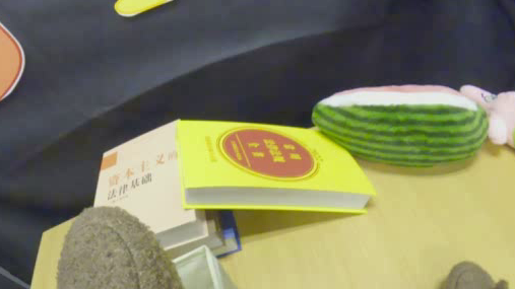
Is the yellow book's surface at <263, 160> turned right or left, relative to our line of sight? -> right
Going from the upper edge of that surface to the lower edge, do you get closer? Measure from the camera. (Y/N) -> Y
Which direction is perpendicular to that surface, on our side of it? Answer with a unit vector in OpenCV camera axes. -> (0.23, -0.84, -0.50)
